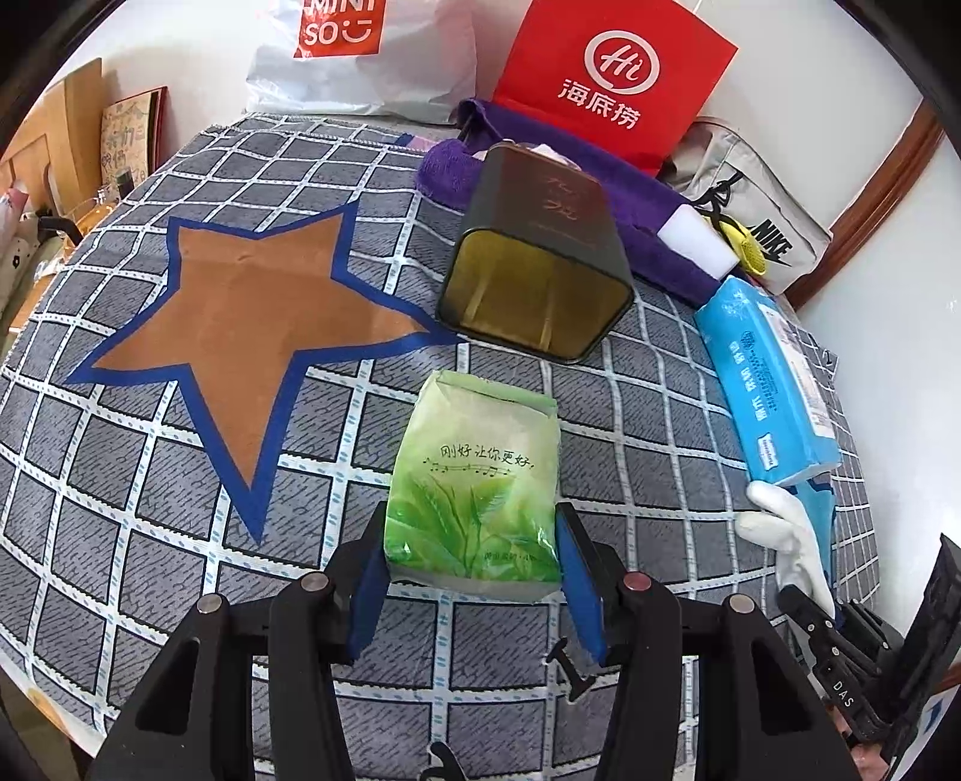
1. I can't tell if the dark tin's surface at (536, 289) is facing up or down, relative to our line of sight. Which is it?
Down
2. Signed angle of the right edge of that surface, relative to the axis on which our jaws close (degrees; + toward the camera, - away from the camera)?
7
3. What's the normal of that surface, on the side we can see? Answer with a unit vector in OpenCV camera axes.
x=-0.12, y=0.83, z=-0.55
